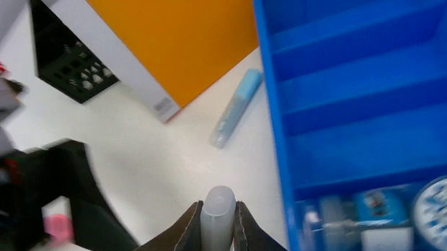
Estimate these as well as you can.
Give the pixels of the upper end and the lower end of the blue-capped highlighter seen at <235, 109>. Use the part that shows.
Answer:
<257, 70> and <214, 145>
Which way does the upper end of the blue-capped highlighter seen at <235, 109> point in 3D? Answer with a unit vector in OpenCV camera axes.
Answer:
(0.49, -0.85, 0.16)
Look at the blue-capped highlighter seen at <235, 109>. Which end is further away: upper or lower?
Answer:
upper
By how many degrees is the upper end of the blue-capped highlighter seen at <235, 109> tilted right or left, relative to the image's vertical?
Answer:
30° right
